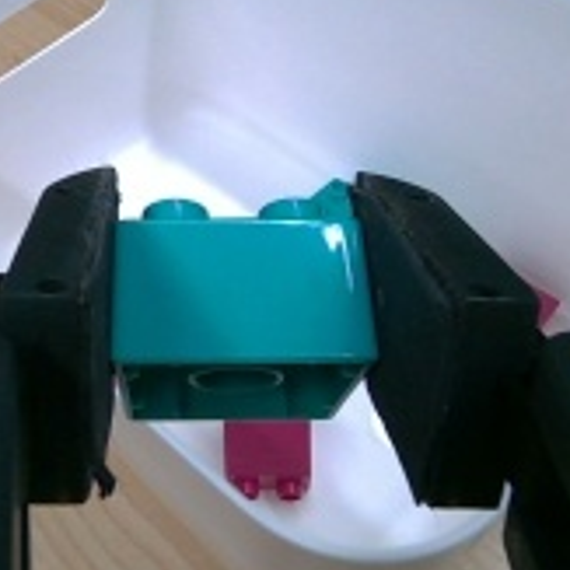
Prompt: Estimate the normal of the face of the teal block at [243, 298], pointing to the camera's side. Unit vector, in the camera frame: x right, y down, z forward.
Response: [0.15, -0.37, -0.92]

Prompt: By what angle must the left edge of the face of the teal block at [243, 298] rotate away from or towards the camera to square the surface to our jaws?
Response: turn it away from the camera by 1°

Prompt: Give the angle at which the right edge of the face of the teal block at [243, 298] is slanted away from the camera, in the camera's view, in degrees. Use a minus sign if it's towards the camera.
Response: 6

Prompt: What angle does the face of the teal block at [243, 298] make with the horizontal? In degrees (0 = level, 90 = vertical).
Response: 14°

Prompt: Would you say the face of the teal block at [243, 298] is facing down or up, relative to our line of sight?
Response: up

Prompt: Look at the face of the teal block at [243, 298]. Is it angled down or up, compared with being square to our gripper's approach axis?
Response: up

